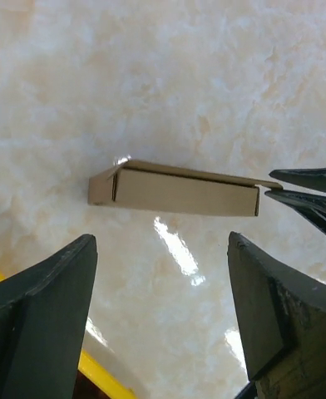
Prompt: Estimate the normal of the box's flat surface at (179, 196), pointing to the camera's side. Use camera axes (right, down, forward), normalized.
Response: [0.38, 0.26, -0.89]

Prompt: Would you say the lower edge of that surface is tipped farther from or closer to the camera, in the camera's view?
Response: farther

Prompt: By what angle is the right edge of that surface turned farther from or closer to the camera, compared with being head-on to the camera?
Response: farther by 26 deg

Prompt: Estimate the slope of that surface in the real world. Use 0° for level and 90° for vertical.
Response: 17 deg

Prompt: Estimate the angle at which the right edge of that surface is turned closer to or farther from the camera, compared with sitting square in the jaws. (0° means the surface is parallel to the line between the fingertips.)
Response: farther by 23 deg

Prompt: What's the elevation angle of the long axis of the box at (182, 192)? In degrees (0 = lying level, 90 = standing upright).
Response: 0 deg

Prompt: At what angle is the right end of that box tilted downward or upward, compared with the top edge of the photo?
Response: down by 7 deg

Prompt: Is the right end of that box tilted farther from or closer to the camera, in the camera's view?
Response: farther

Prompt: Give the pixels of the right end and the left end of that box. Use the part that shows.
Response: (279, 203) and (89, 180)

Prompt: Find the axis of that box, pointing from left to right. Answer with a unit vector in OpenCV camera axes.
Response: [0.91, 0.10, 0.41]

